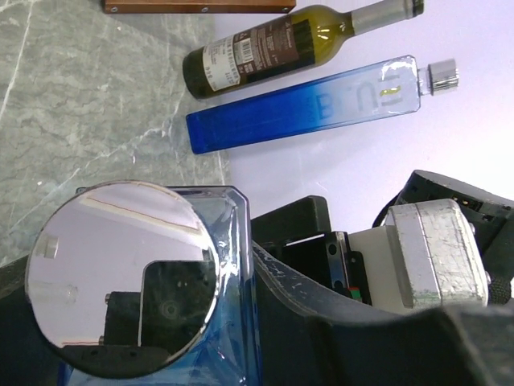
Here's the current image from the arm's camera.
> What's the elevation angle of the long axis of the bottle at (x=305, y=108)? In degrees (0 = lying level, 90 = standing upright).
89 degrees
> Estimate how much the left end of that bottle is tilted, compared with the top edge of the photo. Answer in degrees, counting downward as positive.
14
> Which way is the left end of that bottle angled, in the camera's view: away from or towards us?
Away from us
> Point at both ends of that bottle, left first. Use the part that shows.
(x=189, y=136) and (x=457, y=71)
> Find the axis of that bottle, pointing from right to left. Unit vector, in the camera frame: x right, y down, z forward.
x=-0.93, y=0.12, z=0.34
